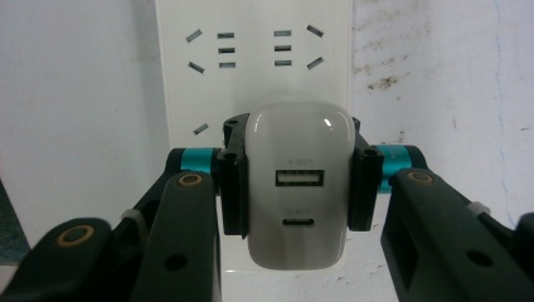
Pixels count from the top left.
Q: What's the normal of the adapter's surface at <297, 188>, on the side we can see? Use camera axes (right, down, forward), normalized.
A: [0.00, 0.26, -0.97]
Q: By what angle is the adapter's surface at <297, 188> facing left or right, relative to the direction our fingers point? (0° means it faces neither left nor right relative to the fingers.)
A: Left by 1°
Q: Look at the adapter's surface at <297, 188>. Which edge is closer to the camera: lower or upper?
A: Upper
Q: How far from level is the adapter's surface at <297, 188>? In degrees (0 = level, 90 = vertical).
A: 3°
